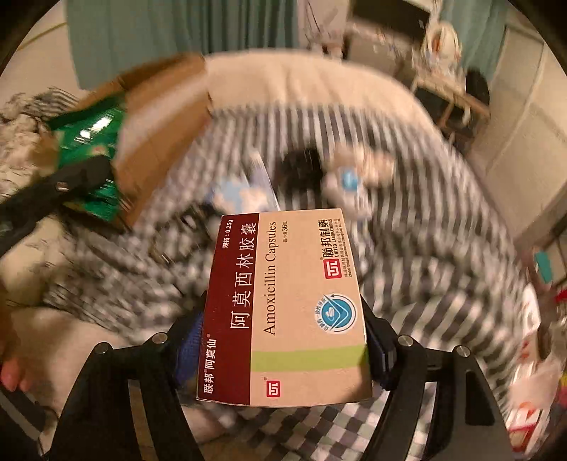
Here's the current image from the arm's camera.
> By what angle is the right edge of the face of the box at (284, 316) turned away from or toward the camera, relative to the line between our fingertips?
3 deg toward
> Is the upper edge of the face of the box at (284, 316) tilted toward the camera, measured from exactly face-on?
no
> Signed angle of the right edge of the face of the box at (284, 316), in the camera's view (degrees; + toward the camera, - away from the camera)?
3
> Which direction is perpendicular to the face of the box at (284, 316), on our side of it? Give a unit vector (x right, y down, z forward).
[-0.05, -0.63, -0.78]
